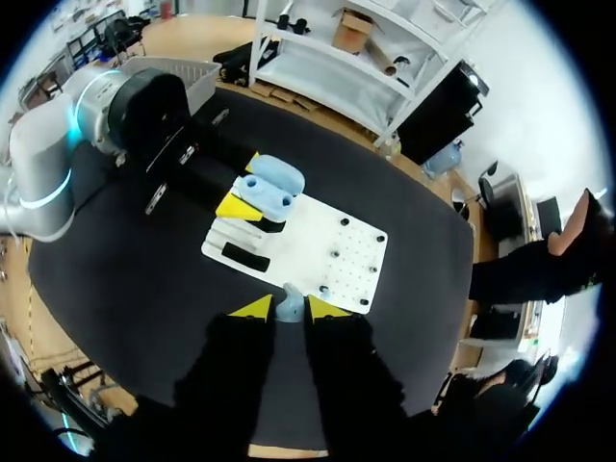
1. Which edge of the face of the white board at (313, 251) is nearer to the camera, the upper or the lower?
lower
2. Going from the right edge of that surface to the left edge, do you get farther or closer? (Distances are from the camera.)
closer
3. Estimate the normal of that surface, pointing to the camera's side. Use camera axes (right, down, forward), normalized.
[0.29, -0.23, -0.93]
